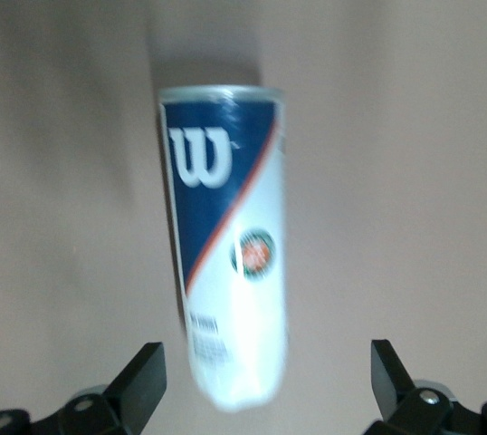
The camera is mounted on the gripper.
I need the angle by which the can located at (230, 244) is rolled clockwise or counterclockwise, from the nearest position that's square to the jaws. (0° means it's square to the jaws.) 1° counterclockwise
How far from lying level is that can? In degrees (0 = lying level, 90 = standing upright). 4°
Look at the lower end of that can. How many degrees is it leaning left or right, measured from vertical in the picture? 4° right
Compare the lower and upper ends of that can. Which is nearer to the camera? upper
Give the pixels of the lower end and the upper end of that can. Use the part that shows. (243, 409) and (219, 86)
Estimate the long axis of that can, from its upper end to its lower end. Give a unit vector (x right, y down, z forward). (0.06, 0.97, 0.22)
